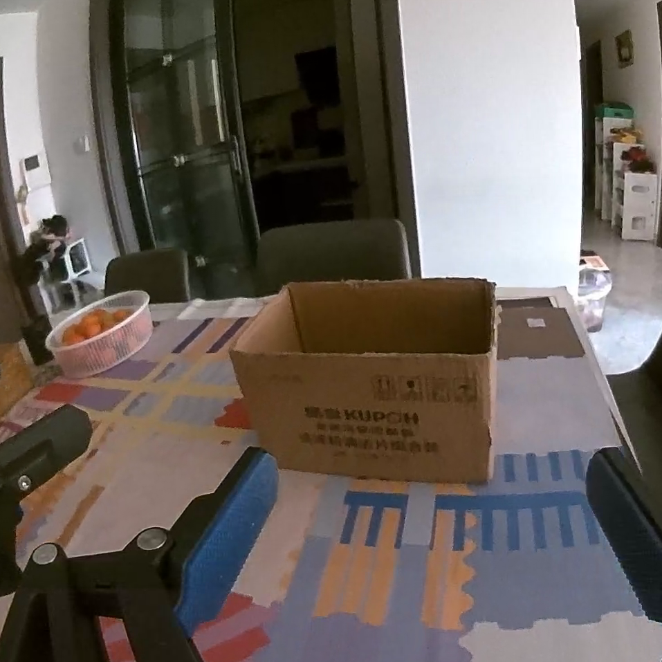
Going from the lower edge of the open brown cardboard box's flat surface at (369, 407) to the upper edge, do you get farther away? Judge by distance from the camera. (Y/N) N
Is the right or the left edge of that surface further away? left
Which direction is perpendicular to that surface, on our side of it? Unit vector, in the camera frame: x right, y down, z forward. [-0.33, 0.51, -0.79]
